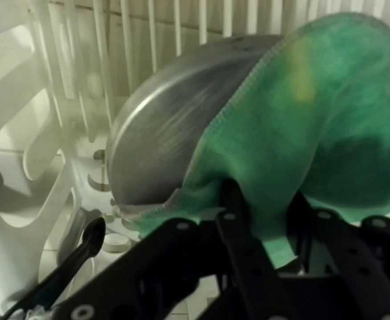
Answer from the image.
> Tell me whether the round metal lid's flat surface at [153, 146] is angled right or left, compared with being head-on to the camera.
Left.
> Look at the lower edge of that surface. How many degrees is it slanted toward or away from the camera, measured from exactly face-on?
30 degrees away from the camera.
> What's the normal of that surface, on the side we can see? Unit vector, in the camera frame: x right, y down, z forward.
x=-0.13, y=0.52, z=-0.84
